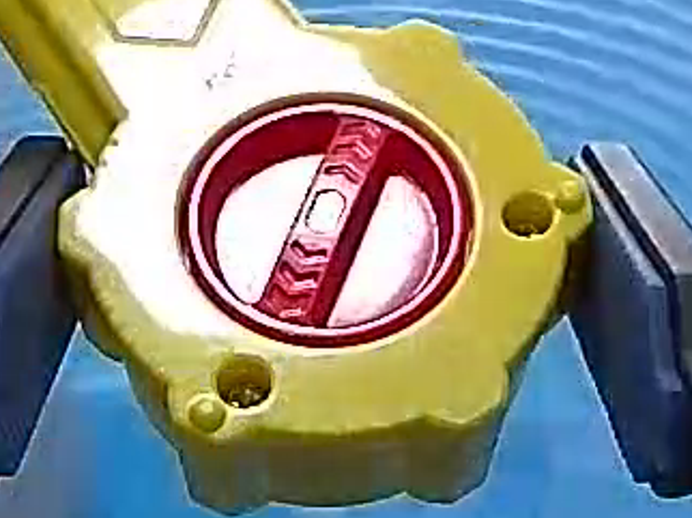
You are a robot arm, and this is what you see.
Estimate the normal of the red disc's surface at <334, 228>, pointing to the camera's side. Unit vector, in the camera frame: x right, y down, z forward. [0.00, -0.50, -0.86]
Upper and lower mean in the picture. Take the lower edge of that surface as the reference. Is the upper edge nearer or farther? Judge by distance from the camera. farther
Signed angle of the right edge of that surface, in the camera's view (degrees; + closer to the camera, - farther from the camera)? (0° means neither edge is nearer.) 1
